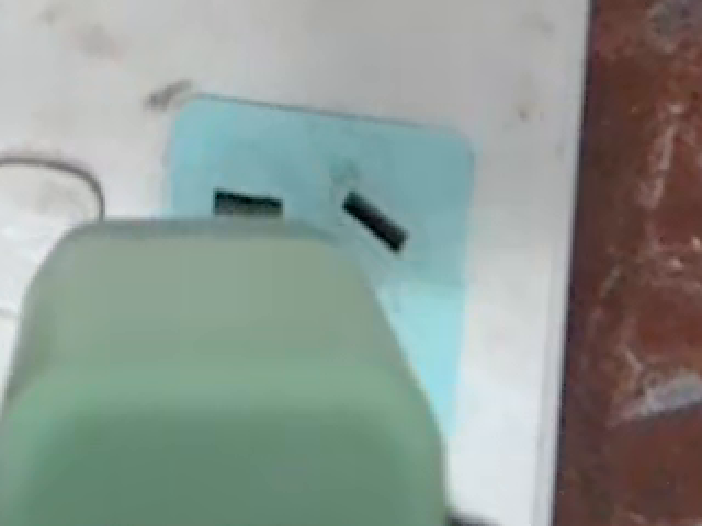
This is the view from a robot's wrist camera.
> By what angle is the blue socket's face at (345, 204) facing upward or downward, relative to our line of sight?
5 deg down
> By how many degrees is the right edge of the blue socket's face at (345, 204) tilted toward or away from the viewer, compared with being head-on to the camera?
0 deg
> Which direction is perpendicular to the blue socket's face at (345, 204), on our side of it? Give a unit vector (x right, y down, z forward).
(0.01, 0.12, -0.99)
